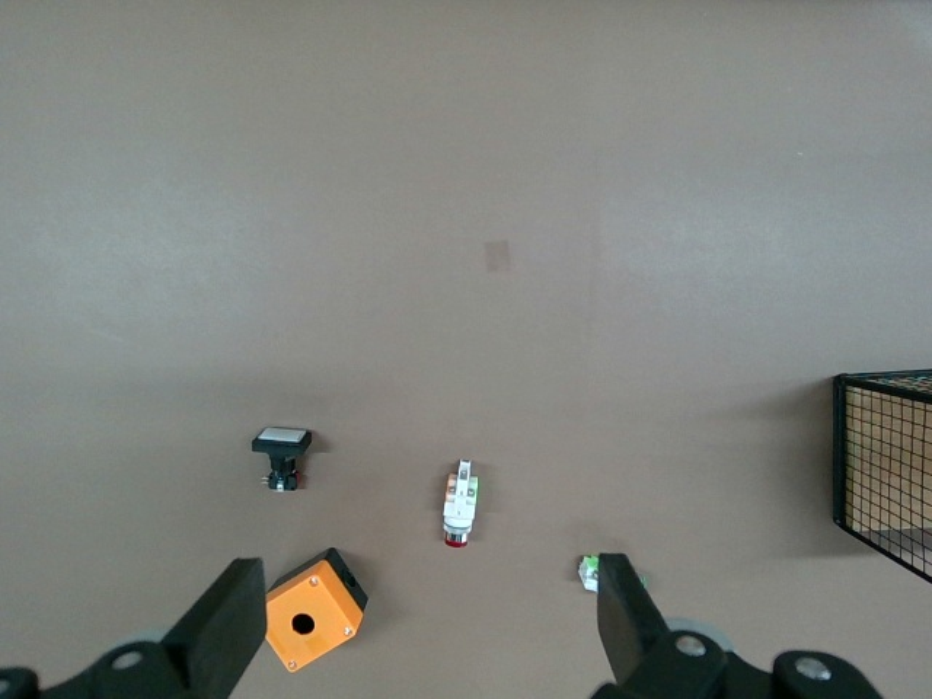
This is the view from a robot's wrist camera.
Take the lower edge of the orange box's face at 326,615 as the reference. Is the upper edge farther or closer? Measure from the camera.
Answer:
closer
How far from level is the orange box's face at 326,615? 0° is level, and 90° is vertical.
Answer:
1°
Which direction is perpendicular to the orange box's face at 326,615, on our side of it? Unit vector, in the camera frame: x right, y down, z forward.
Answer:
[-0.03, 0.09, -1.00]
